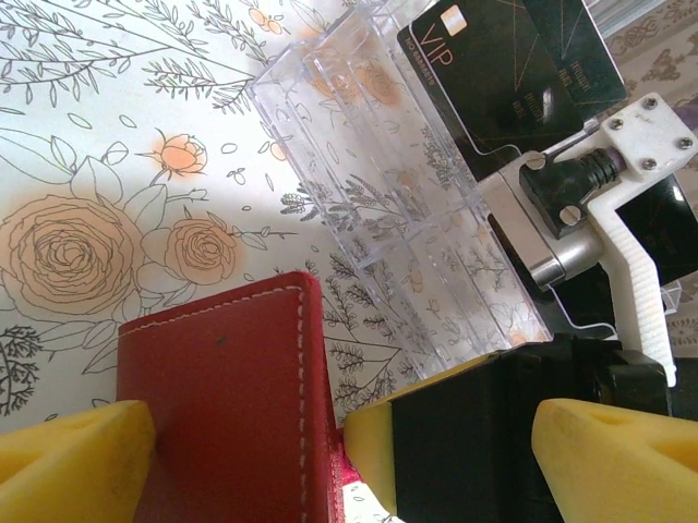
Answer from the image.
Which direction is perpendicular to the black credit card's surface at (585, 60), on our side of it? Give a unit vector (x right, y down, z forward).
x=-0.20, y=0.17, z=-0.96

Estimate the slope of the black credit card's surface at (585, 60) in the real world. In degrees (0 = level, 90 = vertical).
59°

